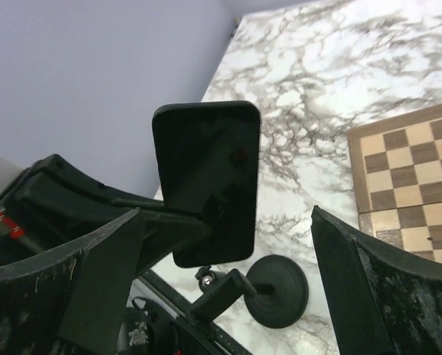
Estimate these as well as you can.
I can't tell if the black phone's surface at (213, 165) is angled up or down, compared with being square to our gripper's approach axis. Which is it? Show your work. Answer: Normal (right, down, forward): [0.11, 0.54, -0.84]
Fingers: [0.03, -0.76, 0.65]
Result: Up
